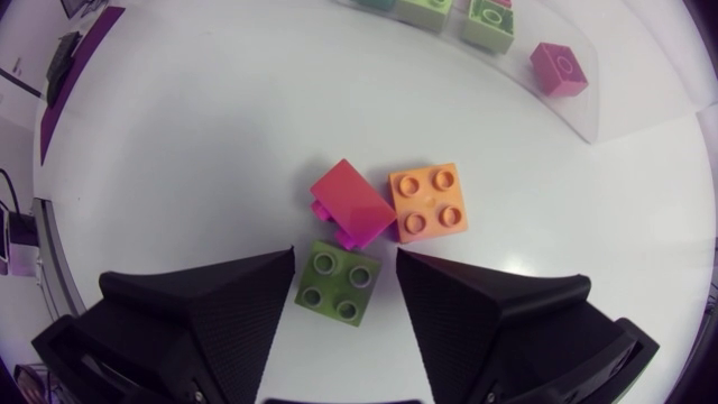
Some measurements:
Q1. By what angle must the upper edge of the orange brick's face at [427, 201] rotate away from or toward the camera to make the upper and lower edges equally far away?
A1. Turn it 8 degrees toward the camera

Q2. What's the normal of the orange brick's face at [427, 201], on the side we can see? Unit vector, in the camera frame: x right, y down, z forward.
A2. [-0.08, -0.14, -0.99]

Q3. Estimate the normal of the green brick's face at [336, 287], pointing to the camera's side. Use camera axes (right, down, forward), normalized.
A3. [-0.06, -0.12, -0.99]

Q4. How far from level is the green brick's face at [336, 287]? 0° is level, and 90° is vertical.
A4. 1 degree

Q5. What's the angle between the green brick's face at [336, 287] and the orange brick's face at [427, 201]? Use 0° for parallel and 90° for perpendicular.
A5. 2 degrees

